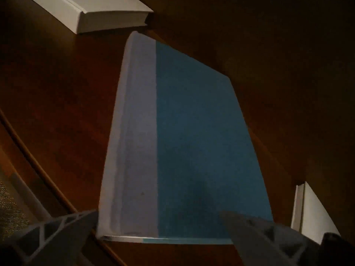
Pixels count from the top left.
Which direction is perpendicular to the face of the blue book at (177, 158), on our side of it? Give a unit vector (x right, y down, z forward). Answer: (0.49, -0.57, -0.65)
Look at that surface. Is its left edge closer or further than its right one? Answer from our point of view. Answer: closer
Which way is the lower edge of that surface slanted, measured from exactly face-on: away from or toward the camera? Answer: toward the camera
